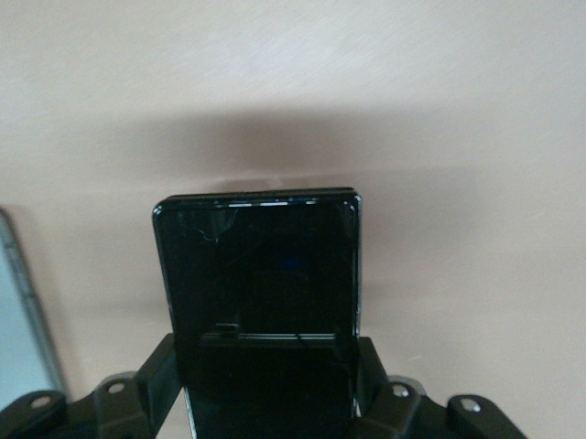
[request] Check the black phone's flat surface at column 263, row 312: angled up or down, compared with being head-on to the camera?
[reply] down
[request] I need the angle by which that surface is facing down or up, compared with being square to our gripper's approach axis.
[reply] 9 degrees down
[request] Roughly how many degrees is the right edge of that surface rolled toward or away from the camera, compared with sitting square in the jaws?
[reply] 2 degrees toward
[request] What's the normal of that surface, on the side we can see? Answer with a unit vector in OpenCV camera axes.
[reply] [-0.04, 0.27, -0.96]
